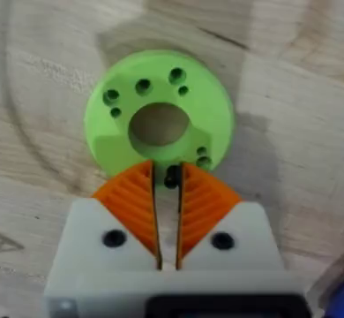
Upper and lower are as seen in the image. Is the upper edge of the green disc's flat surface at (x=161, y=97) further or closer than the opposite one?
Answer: closer
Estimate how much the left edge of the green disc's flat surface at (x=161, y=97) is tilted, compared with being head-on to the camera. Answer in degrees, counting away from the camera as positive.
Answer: -2
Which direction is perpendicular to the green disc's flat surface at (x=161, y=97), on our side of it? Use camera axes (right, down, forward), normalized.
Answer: (0.06, 0.49, -0.87)
